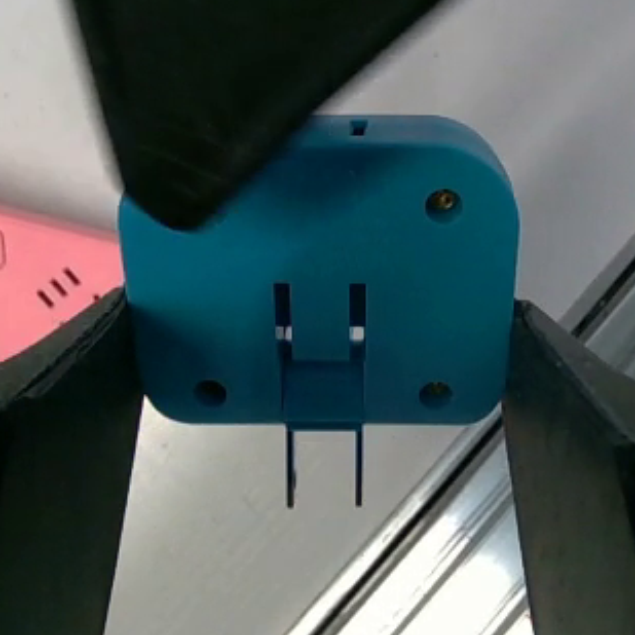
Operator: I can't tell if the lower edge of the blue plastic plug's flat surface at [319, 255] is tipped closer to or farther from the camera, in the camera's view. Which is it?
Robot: Farther from the camera.
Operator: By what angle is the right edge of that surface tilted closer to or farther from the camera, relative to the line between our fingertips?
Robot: 0 deg.
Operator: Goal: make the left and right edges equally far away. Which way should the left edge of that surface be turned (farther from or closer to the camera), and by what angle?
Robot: Turn it 4 deg closer to the camera.
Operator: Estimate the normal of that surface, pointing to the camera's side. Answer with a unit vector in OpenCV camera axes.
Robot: [-0.07, 0.47, -0.88]
